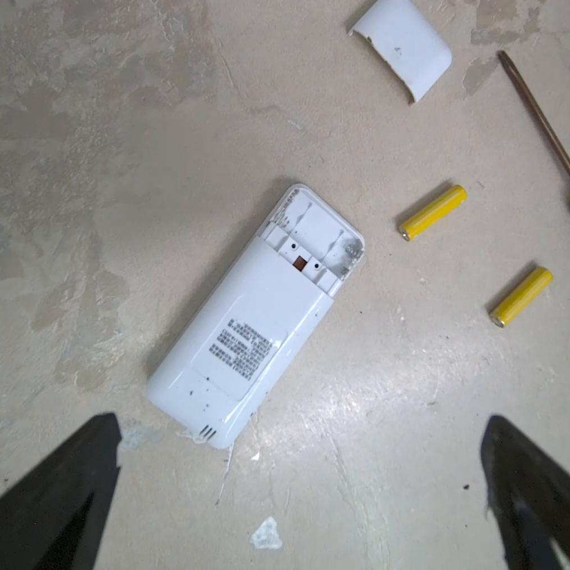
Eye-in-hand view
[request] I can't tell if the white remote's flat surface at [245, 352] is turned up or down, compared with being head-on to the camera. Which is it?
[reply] Down
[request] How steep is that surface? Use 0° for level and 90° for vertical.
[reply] 1 degree
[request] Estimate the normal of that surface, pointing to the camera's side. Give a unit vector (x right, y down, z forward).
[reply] x=0.14, y=0.17, z=-0.97
